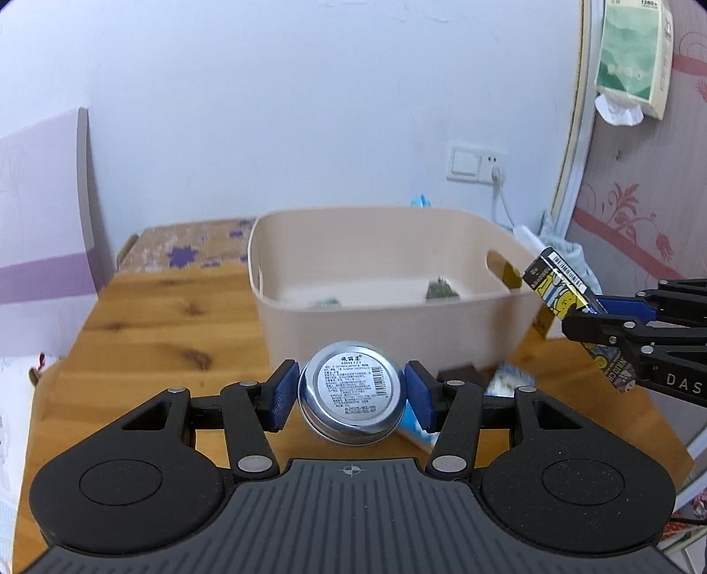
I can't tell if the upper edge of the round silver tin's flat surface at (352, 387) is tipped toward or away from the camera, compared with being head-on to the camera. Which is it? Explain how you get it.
Normal (right, down, forward): [0.08, -0.62, -0.78]
Result: away
